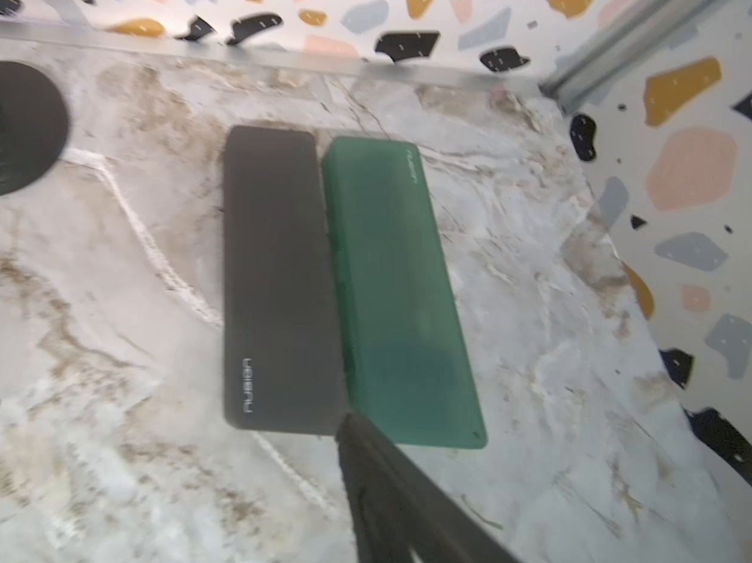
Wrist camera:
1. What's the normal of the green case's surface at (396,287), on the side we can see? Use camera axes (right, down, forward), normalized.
[0.44, -0.31, -0.84]
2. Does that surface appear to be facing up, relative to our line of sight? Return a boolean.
true
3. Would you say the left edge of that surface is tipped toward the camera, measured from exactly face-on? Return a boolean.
true
